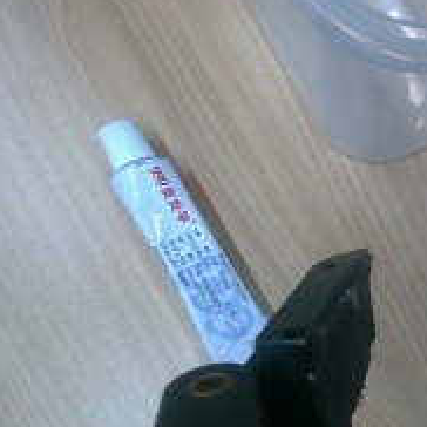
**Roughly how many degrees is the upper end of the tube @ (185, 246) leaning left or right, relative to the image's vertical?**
Left by 32°.

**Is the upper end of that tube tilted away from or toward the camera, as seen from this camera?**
Away.

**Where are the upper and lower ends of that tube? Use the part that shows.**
(109, 123) and (253, 355)

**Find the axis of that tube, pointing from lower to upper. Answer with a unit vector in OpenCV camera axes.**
[-0.47, -0.86, 0.20]

